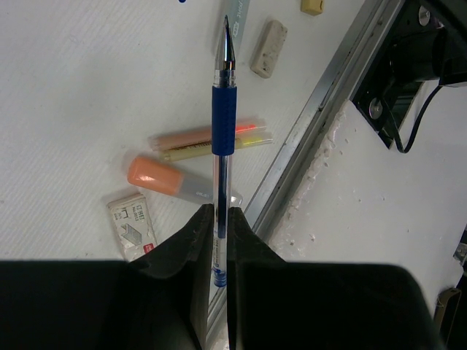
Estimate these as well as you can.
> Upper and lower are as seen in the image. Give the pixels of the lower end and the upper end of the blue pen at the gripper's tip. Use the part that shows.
(219, 286) and (226, 16)
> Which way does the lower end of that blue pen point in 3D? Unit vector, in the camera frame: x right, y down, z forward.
x=-0.04, y=0.89, z=0.46
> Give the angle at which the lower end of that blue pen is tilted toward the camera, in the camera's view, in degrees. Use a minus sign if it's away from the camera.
-29
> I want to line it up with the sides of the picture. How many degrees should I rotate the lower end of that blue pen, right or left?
Turn it right by 1°.
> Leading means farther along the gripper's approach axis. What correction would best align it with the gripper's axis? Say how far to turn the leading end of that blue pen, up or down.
Turn it down by 68°.
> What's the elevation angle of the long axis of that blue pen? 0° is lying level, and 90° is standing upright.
15°.
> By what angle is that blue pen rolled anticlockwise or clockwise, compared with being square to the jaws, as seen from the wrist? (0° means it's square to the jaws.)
Clockwise by 2°.
